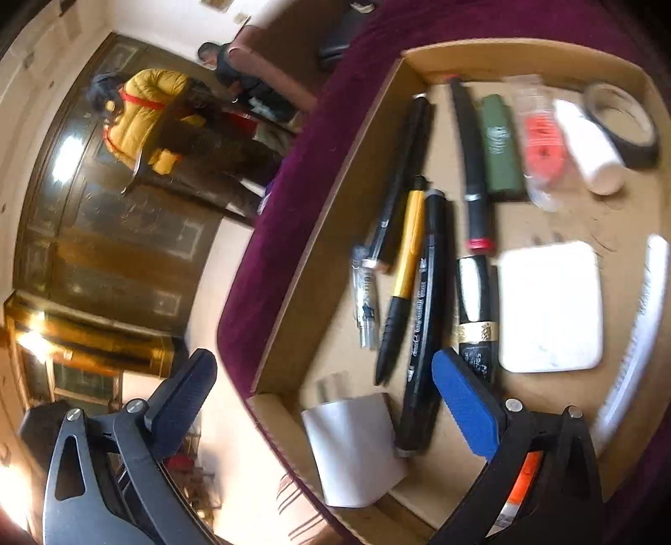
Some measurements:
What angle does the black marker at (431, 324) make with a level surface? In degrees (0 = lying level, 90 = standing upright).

2°

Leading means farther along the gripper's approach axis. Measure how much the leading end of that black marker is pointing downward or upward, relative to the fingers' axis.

upward by 63°

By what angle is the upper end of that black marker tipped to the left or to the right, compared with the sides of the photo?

to the right by 7°

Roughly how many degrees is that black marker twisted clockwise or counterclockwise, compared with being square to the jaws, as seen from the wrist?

clockwise by 11°

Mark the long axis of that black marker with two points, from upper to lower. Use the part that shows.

(438, 189) and (403, 456)

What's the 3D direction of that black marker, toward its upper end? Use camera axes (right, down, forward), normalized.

[0.17, -0.96, 0.23]

